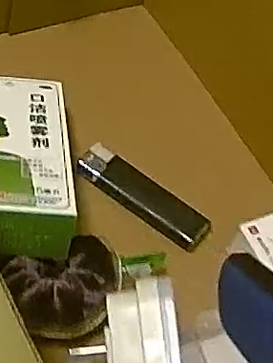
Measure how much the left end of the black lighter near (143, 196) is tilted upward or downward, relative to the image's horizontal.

36° up

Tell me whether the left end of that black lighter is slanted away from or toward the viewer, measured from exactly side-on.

away

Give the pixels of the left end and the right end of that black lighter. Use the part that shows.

(83, 152) and (202, 239)

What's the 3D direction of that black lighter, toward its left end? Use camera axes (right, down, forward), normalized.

(-0.79, -0.58, 0.20)

